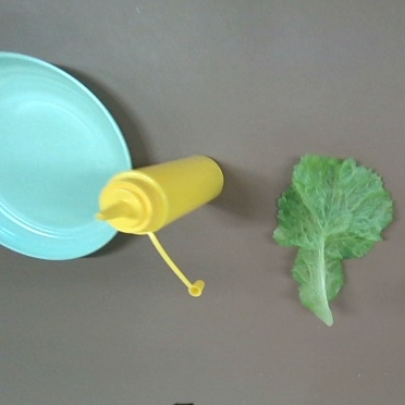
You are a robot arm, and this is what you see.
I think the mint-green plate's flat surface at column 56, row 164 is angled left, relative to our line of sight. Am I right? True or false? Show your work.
Normal (right, down, forward): [-0.34, 0.22, -0.91]
Result: True
